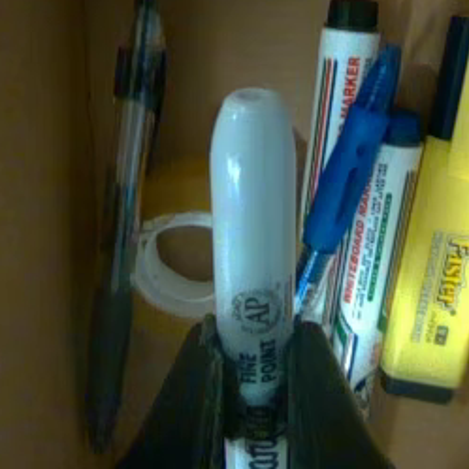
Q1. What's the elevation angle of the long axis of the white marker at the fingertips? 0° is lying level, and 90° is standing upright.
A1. 5 degrees.

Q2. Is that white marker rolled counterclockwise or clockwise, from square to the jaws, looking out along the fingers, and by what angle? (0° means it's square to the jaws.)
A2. 1 degree counterclockwise.

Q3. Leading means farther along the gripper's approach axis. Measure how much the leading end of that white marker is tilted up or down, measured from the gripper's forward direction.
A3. 74 degrees up.

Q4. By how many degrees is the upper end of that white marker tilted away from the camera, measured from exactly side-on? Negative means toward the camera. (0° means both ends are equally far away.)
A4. -21

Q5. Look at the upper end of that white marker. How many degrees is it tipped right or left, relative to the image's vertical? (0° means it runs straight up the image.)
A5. 1 degree left.

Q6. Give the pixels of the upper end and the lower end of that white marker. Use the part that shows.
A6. 254,89 and 258,437

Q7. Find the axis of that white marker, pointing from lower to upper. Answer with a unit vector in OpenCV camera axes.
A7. (-0.02, -0.95, -0.31)

